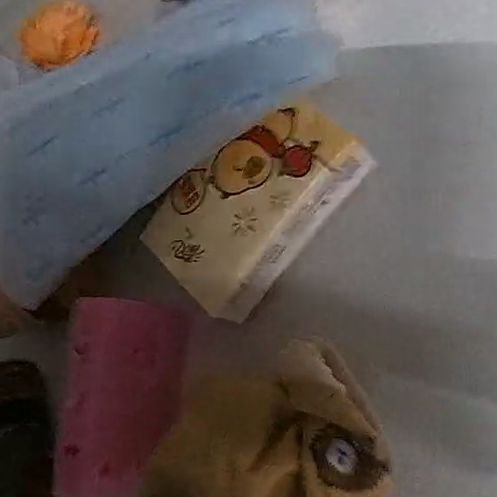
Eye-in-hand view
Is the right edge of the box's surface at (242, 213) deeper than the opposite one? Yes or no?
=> no
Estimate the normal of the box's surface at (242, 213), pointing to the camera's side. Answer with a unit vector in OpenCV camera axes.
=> (-0.54, -0.24, -0.81)
